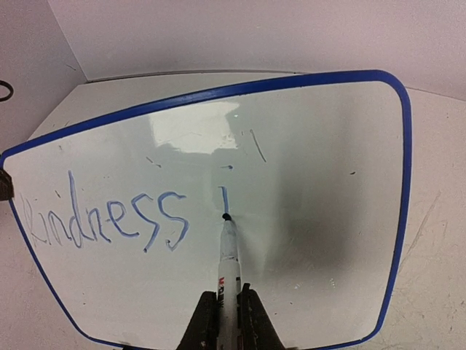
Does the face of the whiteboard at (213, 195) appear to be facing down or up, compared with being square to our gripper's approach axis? up
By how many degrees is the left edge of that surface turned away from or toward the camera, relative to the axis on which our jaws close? away from the camera by 6°
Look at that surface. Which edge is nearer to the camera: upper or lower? the upper edge
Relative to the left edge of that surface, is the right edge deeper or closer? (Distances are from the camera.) closer
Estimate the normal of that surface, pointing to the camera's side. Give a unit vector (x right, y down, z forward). x=-0.08, y=0.30, z=-0.95
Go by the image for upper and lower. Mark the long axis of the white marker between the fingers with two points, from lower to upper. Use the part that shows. (227, 349) and (230, 213)
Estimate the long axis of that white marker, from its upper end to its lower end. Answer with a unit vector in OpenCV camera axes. x=0.01, y=0.24, z=-0.97
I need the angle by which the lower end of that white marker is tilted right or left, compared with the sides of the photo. left by 1°
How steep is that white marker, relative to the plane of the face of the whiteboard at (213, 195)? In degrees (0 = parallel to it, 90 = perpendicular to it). 84°
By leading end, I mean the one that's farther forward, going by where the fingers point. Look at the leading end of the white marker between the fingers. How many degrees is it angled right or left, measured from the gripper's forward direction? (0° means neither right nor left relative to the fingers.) right by 1°
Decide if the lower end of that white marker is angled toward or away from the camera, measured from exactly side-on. toward the camera
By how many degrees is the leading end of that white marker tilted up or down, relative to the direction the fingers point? down by 12°
